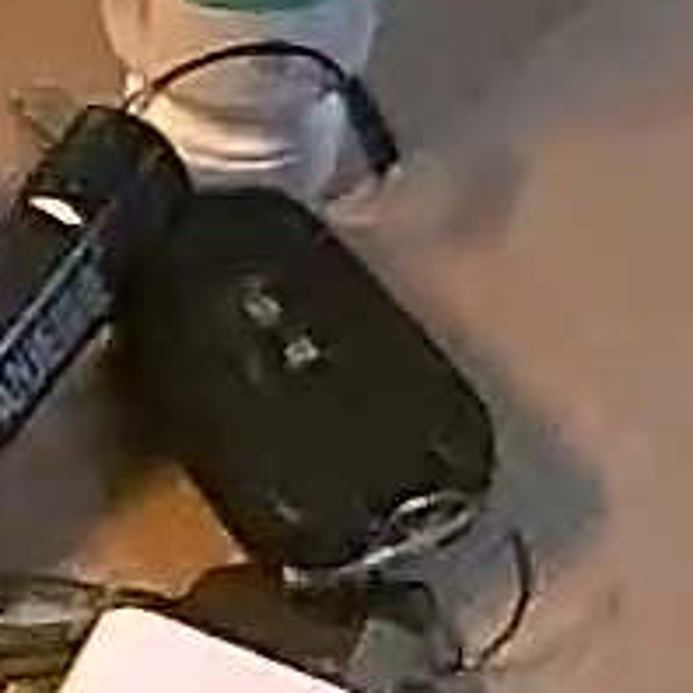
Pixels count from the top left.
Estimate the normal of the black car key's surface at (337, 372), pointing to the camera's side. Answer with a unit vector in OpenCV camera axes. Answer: x=0.10, y=-0.73, z=-0.68
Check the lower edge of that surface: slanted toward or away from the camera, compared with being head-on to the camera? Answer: toward
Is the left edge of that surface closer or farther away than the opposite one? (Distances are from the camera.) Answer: closer
